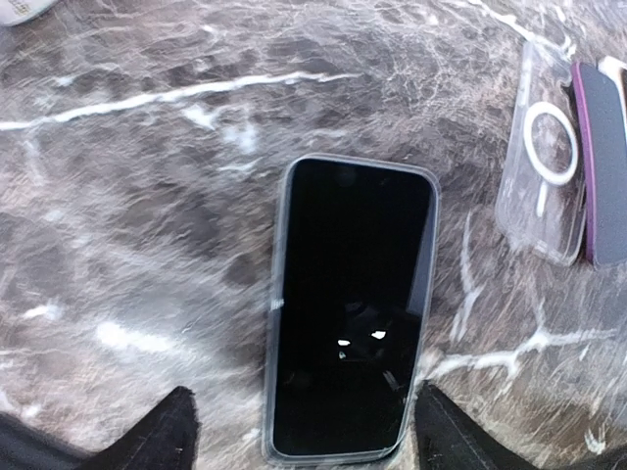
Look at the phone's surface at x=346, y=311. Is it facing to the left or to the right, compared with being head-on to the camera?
Right.

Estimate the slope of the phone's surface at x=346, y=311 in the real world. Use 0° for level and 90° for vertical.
0 deg.

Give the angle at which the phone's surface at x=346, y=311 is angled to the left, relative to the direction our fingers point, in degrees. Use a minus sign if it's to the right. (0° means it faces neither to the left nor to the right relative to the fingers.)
-6

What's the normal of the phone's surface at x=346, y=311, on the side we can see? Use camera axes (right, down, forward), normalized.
[0.11, -0.03, -0.99]

